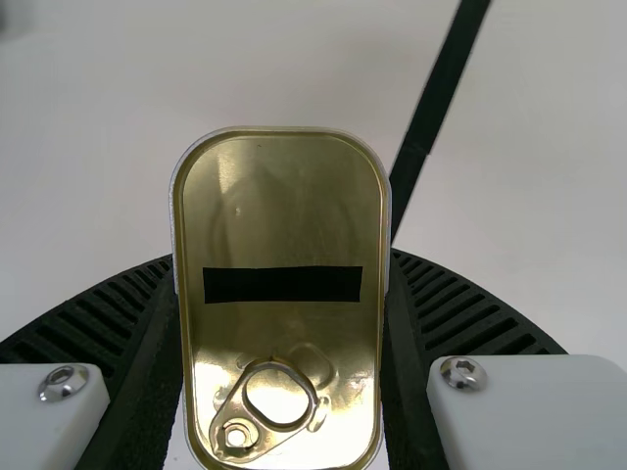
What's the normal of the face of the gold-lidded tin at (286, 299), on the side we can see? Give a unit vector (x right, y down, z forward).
x=0.03, y=0.06, z=-1.00
